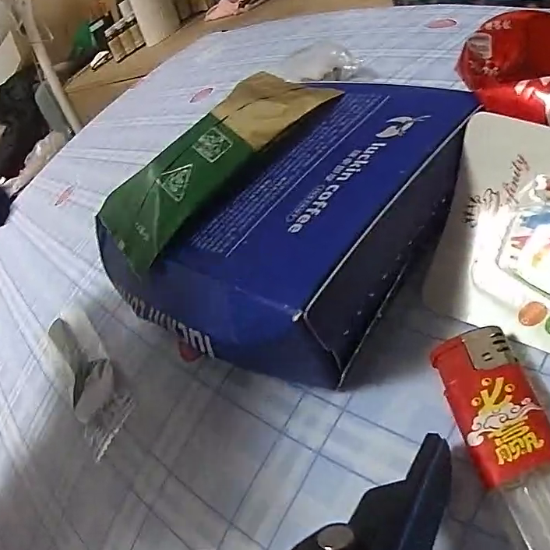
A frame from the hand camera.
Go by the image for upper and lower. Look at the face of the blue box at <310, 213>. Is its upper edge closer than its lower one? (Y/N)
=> N
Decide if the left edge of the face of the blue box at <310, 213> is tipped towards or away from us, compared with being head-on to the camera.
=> away from us
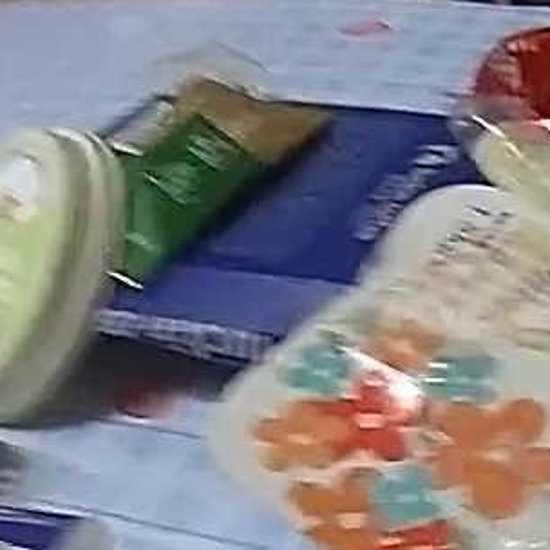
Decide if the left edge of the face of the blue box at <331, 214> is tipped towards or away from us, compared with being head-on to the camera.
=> away from us
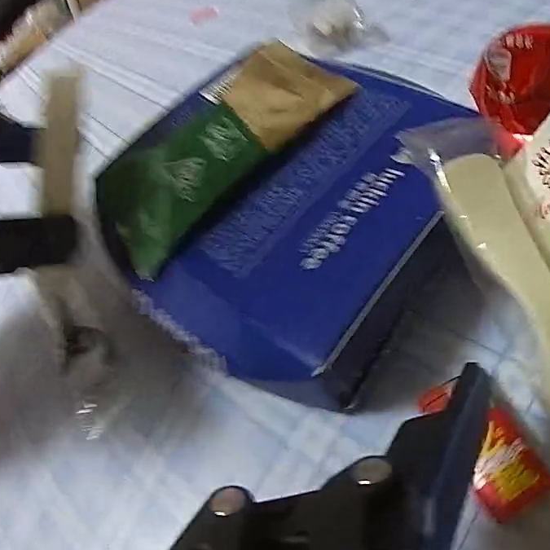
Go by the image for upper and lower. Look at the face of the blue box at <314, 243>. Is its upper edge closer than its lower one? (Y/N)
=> N
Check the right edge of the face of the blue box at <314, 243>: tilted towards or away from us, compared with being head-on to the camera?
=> towards us
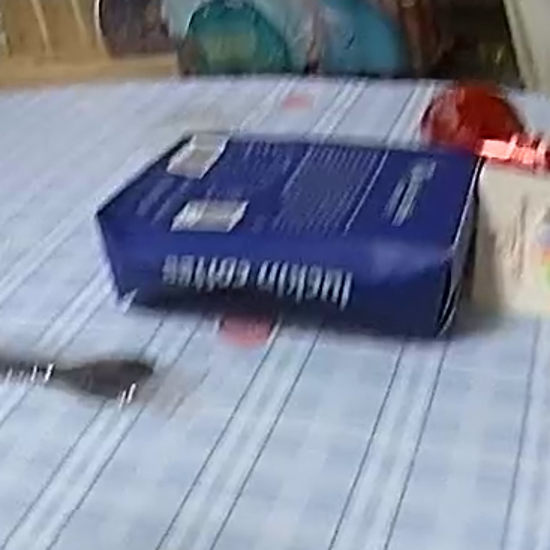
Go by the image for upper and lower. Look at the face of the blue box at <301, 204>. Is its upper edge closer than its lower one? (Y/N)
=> N
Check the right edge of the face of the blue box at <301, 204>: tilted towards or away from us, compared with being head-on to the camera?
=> towards us
